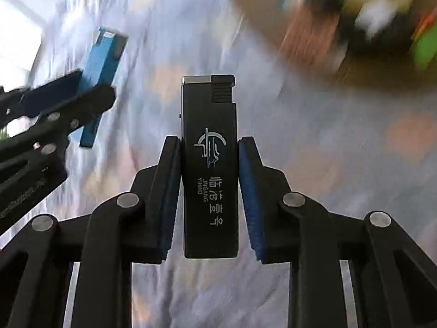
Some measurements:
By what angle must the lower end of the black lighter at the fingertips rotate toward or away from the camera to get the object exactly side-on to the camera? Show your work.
Ends: lower (212, 259); upper (205, 75)
Axis, upper to lower (right, down, forward): [0.04, 1.00, 0.01]
Result: Turn it 1° toward the camera

